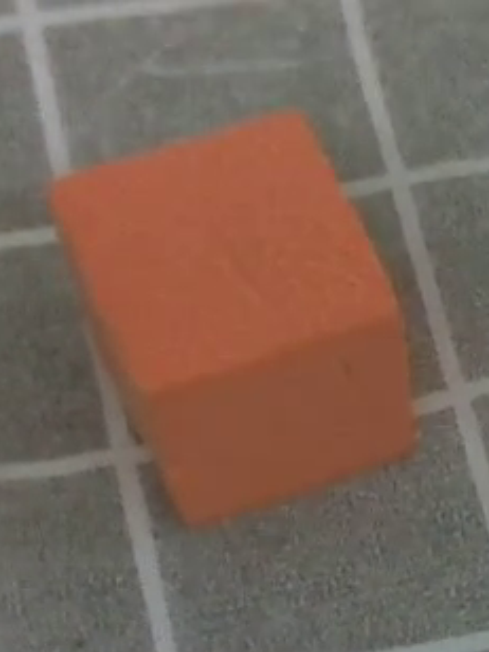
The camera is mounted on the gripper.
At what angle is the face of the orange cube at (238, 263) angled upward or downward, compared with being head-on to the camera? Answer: 35 degrees up
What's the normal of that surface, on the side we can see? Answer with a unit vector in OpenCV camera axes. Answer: [-0.07, -0.54, -0.84]
